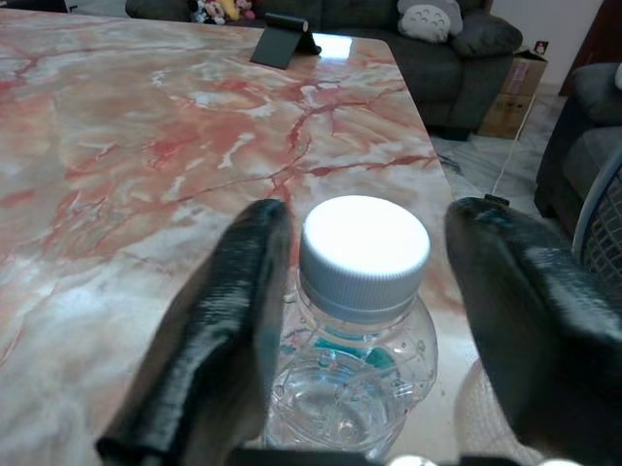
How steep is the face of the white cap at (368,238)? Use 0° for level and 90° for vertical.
3 degrees.
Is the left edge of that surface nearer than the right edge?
Yes.
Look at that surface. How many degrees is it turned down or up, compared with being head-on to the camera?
Up by 47 degrees.
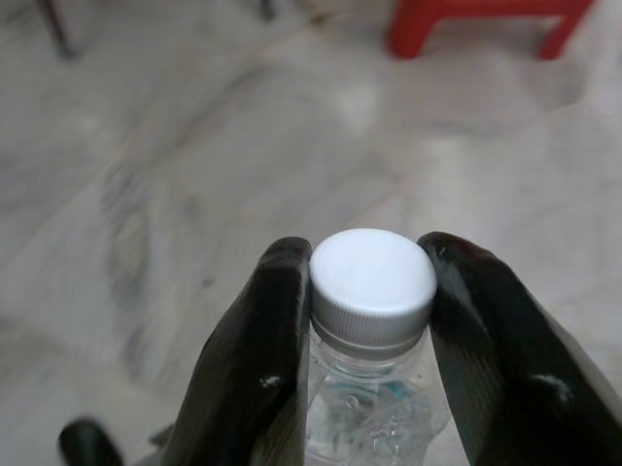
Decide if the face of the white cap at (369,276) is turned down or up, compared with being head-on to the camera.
Up.
